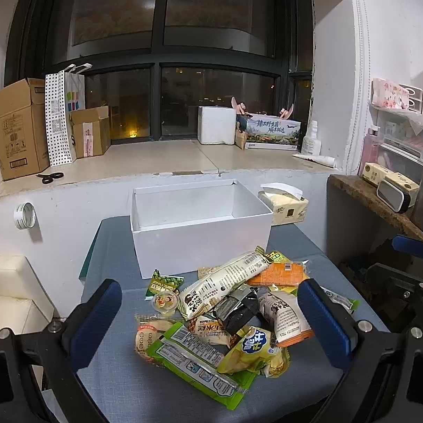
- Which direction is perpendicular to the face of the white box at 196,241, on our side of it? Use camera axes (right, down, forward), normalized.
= [0.30, 0.47, -0.83]
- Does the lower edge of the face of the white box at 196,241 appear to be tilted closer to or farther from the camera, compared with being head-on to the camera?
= Farther from the camera
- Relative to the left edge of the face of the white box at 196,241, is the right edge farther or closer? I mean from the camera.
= Farther
